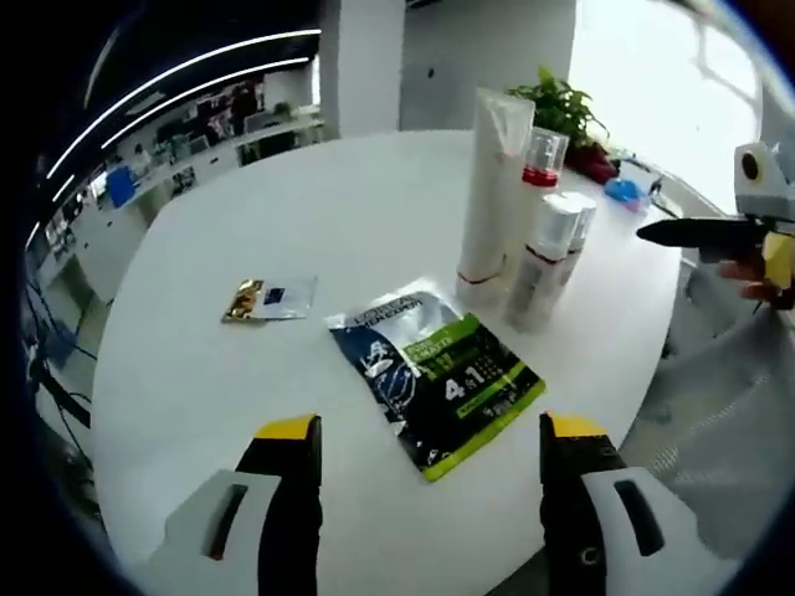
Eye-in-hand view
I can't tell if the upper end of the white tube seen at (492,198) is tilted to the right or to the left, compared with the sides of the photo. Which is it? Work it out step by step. Ends: upper (507,93); lower (470,305)
Result: To the right.
